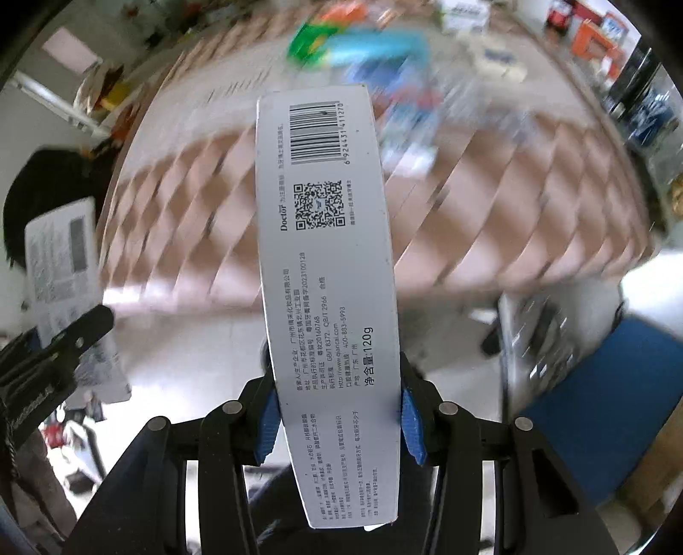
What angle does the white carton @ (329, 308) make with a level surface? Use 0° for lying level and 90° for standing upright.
11 degrees
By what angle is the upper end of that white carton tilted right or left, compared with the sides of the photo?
5 degrees left
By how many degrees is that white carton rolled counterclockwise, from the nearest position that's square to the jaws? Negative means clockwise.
5
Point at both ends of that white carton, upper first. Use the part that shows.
(312, 87) and (353, 527)
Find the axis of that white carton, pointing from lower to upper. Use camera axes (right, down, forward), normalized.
[-0.09, -1.00, -0.03]
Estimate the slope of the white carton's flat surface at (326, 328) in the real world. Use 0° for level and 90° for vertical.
15 degrees
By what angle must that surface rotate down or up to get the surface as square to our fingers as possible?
turn it 11 degrees down
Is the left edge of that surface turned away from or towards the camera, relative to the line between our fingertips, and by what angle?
2 degrees towards the camera
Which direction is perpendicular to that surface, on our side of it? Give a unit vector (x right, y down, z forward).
[0.05, 0.02, -1.00]
